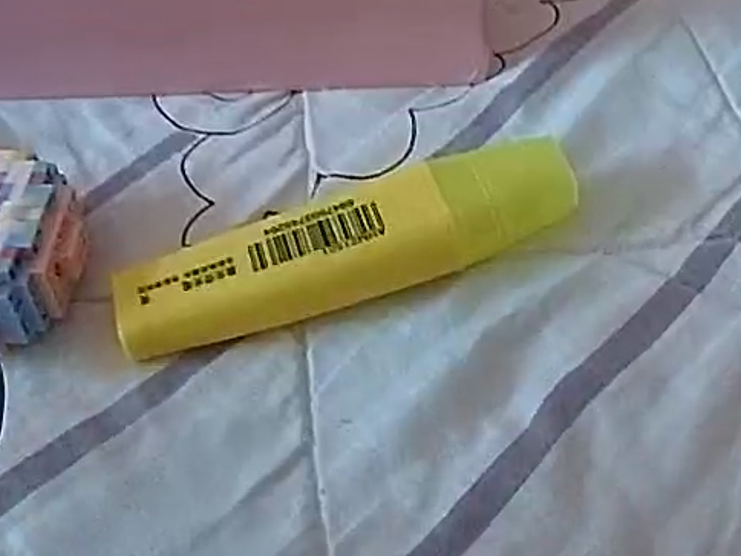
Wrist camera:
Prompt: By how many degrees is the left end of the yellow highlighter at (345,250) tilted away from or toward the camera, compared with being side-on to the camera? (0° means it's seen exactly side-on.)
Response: 0 degrees

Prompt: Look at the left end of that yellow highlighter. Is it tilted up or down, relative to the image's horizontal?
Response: Down

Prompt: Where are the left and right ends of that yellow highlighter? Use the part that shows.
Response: (114,320) and (574,173)

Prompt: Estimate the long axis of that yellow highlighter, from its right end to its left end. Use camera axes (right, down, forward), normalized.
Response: x=-0.95, y=0.31, z=-0.02

